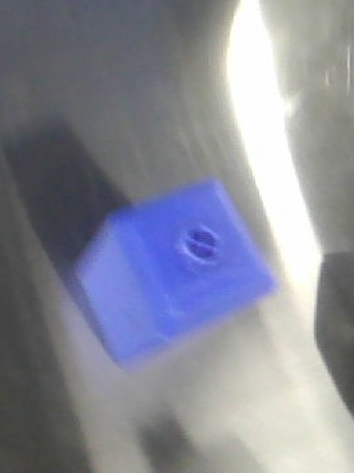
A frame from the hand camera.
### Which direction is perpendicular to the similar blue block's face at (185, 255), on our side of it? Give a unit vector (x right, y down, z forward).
(0.24, -0.37, -0.90)

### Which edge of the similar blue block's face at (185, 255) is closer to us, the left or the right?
The left edge

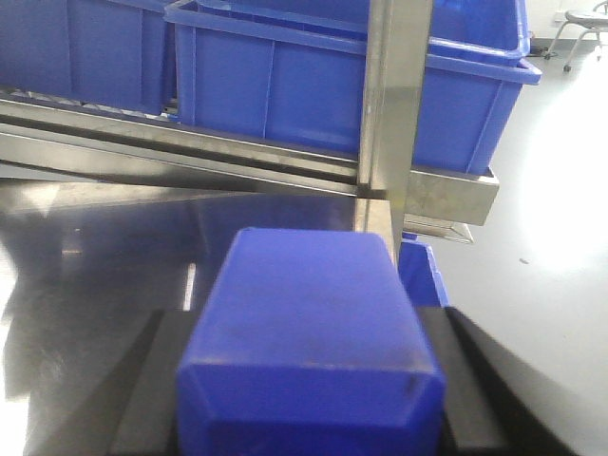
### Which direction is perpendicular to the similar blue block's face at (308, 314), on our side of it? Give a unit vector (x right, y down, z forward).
(-0.01, -0.93, -0.37)

